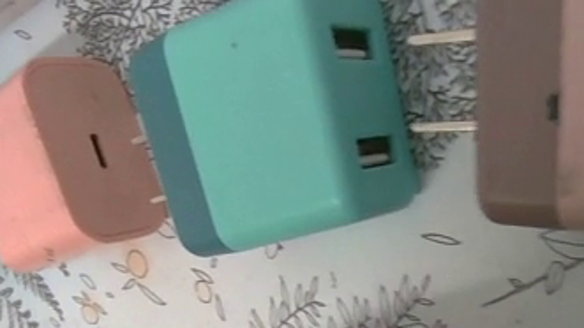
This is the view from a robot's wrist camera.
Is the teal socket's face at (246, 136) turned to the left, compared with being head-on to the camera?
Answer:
Yes
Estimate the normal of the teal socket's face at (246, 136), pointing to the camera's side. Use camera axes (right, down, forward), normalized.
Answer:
x=-0.61, y=0.10, z=-0.78
